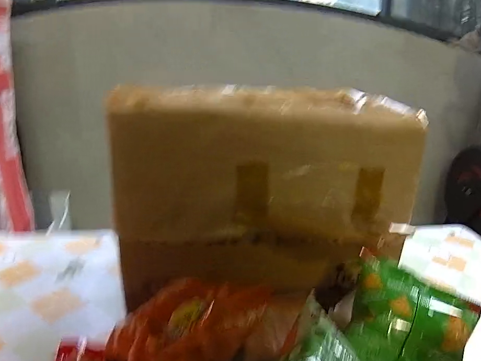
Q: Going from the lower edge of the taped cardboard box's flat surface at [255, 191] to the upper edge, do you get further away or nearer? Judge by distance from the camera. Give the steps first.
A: Normal (right, down, forward): [0.11, 0.28, -0.95]
Result: nearer
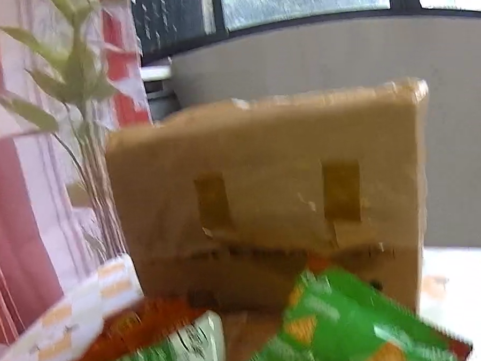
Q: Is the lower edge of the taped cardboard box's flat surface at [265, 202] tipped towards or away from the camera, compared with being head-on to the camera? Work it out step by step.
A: Normal (right, down, forward): [-0.41, 0.25, -0.88]
Result: away
